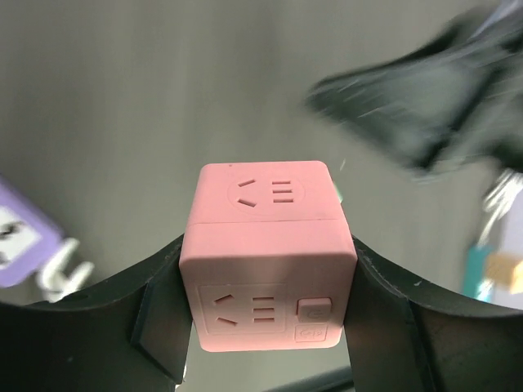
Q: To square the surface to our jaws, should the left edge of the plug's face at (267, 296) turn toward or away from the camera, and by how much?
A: turn it away from the camera by 3°
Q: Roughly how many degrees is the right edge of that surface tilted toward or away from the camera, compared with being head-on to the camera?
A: away by 4°
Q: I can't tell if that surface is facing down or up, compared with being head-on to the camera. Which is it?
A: down
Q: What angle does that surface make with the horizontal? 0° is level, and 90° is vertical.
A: 36°
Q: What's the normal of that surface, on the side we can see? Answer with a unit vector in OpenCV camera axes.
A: (0.03, 0.53, -0.85)
